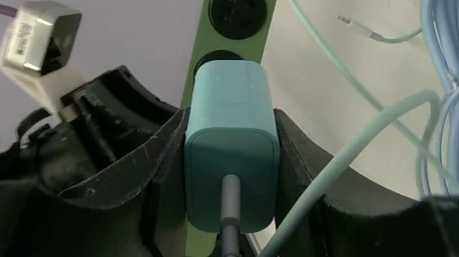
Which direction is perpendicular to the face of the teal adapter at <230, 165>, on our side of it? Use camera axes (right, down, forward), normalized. [-0.06, 0.43, -0.90]
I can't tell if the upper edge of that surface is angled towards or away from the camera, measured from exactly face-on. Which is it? towards
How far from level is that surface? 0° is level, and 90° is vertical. 65 deg
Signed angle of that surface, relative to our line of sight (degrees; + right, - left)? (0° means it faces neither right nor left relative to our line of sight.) -4
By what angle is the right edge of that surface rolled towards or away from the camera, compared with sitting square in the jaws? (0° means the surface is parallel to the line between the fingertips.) towards by 2 deg
